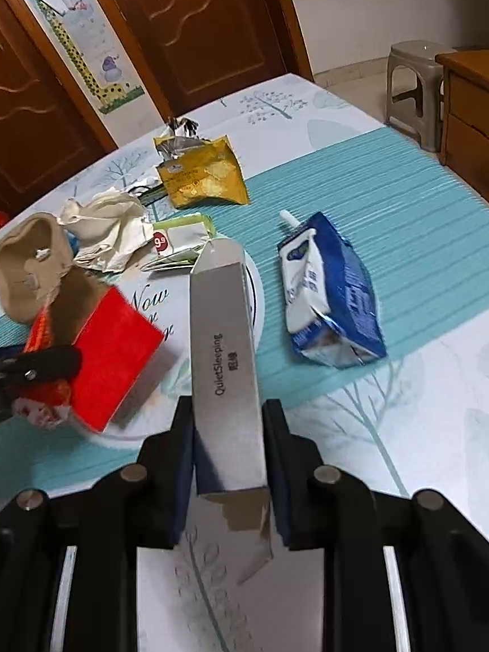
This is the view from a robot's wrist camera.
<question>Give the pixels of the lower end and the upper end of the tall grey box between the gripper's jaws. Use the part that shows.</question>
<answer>(228,493) and (216,238)</answer>
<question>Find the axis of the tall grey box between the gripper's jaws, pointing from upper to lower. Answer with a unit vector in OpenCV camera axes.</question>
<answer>x=0.08, y=0.74, z=-0.66</answer>
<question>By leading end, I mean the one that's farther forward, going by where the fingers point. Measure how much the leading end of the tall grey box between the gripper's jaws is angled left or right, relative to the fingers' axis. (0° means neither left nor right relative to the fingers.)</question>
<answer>3° left.</answer>
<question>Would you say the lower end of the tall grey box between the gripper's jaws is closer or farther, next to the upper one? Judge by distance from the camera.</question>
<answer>Closer.</answer>
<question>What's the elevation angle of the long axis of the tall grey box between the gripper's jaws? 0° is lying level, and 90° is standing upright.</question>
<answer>10°.</answer>
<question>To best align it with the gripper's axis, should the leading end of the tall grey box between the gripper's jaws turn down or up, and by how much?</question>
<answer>Turn it 32° down.</answer>
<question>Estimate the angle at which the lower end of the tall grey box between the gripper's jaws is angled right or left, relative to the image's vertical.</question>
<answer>3° right.</answer>
